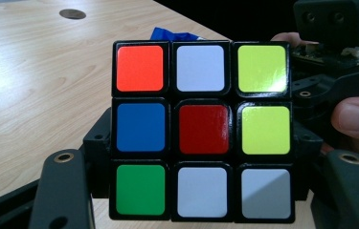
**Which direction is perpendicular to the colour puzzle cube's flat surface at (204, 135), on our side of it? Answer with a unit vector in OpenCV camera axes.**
(-0.01, -0.07, -1.00)

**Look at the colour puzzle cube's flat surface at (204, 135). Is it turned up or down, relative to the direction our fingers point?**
Up

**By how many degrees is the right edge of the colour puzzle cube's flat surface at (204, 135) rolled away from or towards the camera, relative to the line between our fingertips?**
3 degrees towards the camera

